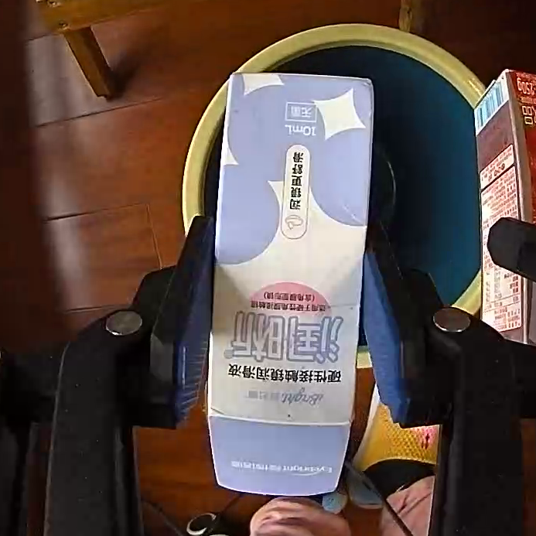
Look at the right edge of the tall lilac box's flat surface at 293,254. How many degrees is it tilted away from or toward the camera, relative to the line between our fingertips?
0 degrees
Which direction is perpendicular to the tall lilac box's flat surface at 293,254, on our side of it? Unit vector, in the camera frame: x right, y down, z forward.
x=-0.01, y=0.05, z=-1.00
